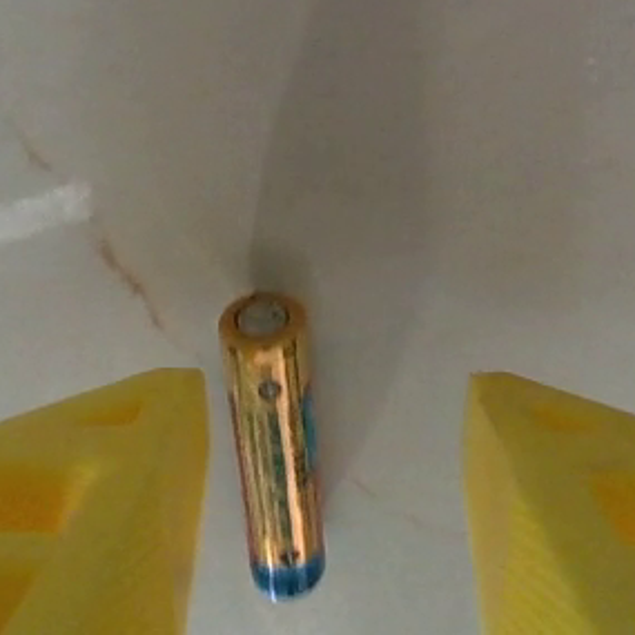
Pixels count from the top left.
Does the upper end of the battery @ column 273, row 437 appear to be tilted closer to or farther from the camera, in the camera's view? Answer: closer
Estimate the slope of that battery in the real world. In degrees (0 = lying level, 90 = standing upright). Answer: 4 deg
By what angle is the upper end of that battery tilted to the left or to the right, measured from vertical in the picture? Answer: 6 deg left
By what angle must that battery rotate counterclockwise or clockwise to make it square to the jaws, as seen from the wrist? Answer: turn it 4 deg CW
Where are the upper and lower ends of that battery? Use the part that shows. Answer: column 257, row 293 and column 292, row 598
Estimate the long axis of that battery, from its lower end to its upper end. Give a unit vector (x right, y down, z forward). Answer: (-0.07, -0.83, -0.55)
